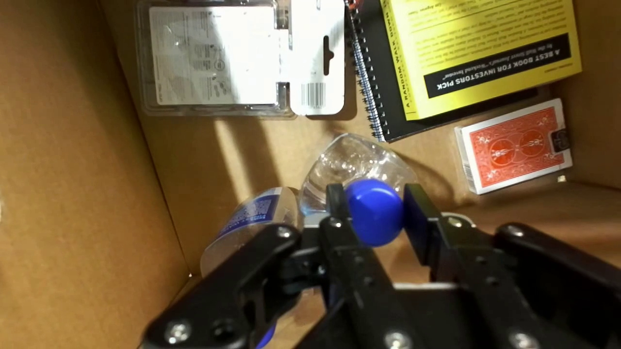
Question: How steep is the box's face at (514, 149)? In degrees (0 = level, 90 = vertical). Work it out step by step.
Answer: Normal (right, down, forward): x=0.00, y=0.16, z=-0.99
Up: x=0.03, y=0.19, z=-0.98
Result: 2°.

